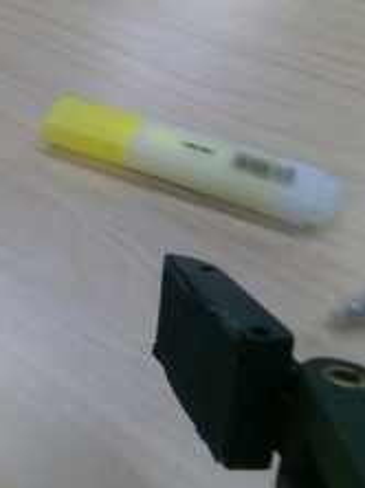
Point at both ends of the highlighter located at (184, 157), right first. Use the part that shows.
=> (339, 209) and (48, 112)
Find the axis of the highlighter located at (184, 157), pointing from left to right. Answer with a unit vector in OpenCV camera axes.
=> x=0.92, y=0.39, z=-0.09
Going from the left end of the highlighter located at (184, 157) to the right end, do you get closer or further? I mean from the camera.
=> Closer.
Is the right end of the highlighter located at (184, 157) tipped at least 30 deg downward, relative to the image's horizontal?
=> No.
